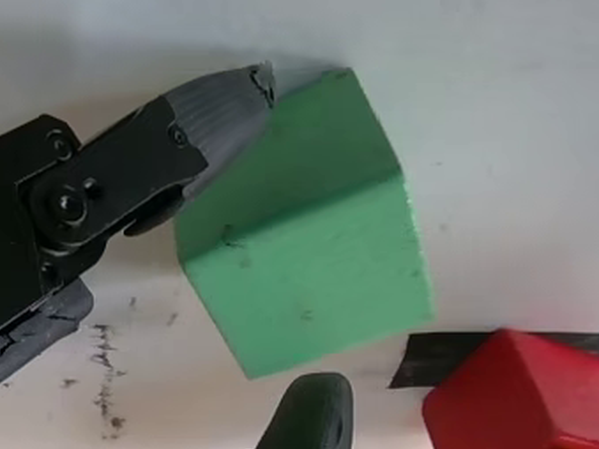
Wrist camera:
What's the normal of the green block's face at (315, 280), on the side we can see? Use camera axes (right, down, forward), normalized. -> [0.23, 0.56, -0.80]
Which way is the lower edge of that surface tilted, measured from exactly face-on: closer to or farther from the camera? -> Farther
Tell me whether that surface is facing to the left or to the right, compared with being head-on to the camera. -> Right
